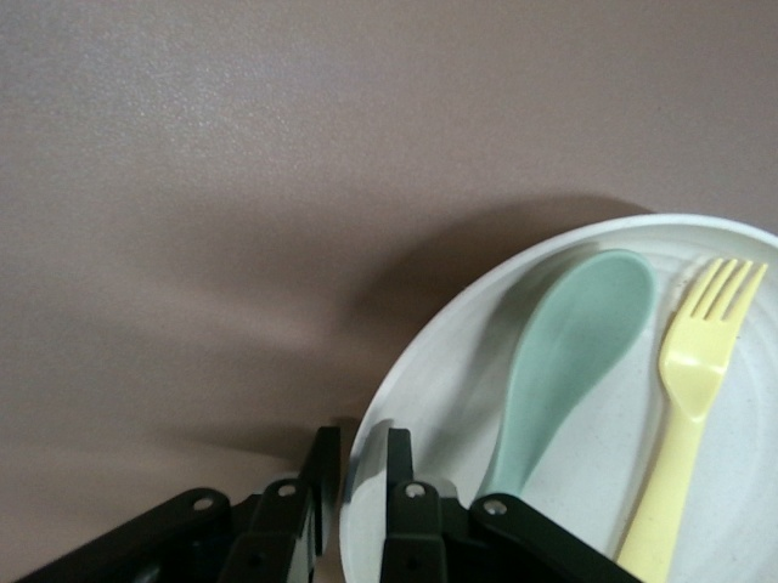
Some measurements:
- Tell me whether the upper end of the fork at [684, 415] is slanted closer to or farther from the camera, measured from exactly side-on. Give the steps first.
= Ends: upper [723, 256]; lower [644, 582]
Axis, lower to upper (right, down, forward): [0.10, -0.98, -0.19]
Result: Closer to the camera.
